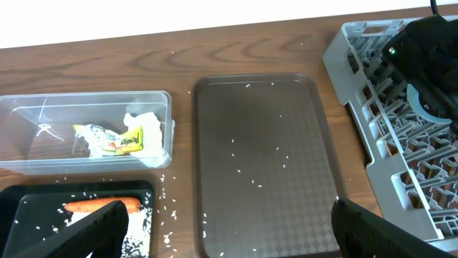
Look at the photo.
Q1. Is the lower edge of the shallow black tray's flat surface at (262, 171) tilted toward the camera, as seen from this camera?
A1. Yes

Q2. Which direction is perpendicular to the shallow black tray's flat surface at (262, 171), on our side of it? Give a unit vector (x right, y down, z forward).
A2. (0.04, -0.42, -0.91)

